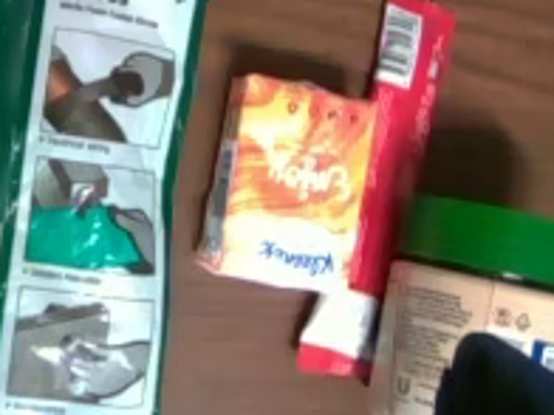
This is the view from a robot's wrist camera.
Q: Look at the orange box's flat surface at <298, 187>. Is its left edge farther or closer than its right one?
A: closer
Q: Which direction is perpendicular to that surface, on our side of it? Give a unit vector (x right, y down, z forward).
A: [0.32, 0.00, -0.95]
